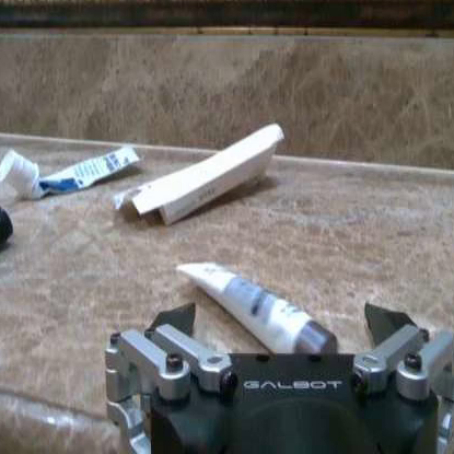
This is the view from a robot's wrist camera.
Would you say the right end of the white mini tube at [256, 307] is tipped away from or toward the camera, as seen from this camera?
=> toward
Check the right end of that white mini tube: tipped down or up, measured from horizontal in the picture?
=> down
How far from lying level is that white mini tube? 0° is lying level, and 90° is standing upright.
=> 28 deg
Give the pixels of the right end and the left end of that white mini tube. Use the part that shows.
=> [334, 356] and [180, 259]
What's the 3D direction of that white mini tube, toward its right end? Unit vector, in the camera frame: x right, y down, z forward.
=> [0.69, 0.25, -0.68]
